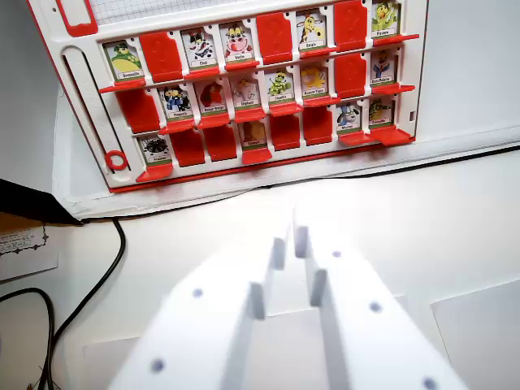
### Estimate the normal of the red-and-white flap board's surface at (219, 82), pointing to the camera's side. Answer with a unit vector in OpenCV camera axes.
(0.08, 0.48, -0.87)

